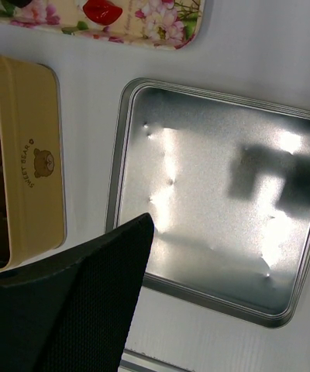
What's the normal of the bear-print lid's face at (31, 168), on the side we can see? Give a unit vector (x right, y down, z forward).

x=0.88, y=0.09, z=-0.46

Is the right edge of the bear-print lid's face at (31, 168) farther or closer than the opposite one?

farther

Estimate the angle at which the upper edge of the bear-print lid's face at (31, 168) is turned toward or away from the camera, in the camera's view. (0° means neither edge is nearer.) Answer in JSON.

{"direction": "toward", "degrees": 5}

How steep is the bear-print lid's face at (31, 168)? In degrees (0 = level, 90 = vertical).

89°

